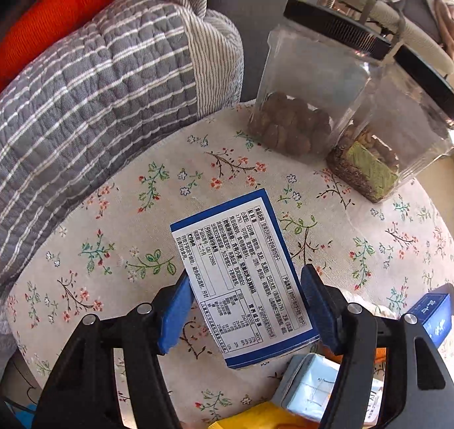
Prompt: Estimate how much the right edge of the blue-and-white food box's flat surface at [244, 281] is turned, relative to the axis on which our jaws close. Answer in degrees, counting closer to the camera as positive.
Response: 1

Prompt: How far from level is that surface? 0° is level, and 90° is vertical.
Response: 11°.

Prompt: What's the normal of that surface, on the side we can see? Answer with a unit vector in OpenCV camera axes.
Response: (-0.12, -0.24, -0.96)

